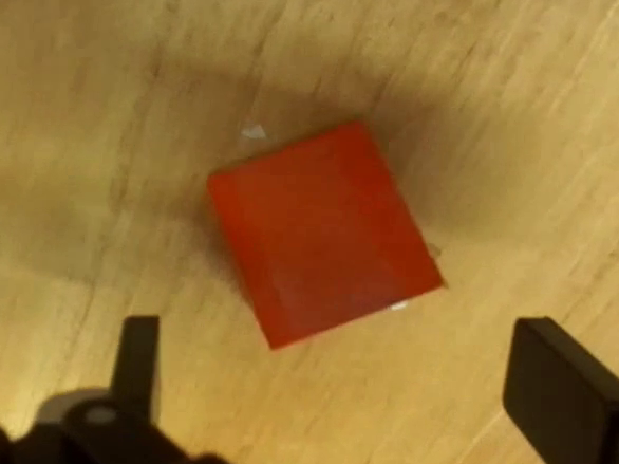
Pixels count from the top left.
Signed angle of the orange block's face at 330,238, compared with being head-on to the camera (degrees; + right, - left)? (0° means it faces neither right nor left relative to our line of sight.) 0
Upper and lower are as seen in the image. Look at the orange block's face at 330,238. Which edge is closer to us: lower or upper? Lower
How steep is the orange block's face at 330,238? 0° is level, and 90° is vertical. 58 degrees
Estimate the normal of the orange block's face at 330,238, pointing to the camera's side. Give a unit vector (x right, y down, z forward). [-0.03, -0.36, -0.93]
